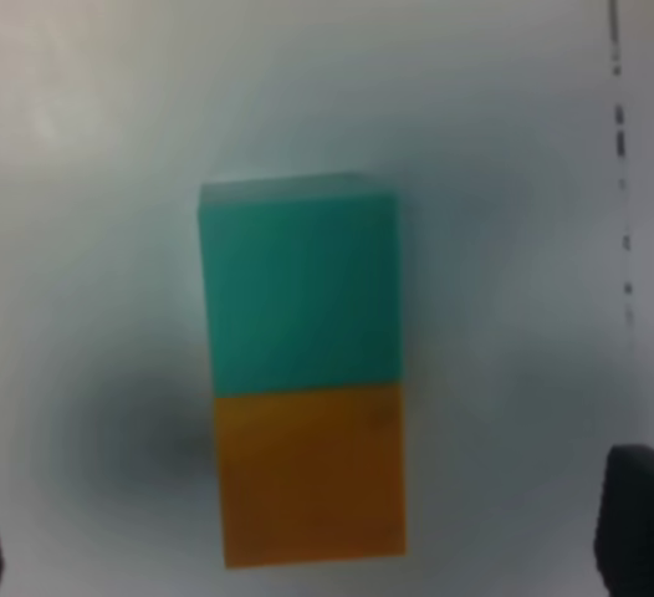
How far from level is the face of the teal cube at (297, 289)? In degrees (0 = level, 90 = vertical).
1°.
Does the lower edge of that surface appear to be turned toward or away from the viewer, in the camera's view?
Away.
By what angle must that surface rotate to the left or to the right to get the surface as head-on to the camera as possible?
Turn it 9° left.
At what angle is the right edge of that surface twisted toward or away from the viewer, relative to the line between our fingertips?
6° away.
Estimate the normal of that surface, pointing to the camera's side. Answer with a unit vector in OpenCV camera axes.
(0.20, 0.21, -0.96)
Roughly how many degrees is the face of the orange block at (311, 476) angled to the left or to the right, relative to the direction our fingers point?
5° right.
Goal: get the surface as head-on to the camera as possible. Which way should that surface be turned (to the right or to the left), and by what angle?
Turn it 10° left.
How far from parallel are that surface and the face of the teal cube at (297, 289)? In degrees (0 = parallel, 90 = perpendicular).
2°.
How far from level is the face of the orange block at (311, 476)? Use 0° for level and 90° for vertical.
2°.
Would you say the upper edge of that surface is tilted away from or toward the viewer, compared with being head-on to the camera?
Toward.
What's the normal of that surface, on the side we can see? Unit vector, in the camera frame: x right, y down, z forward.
(0.18, 0.24, -0.95)
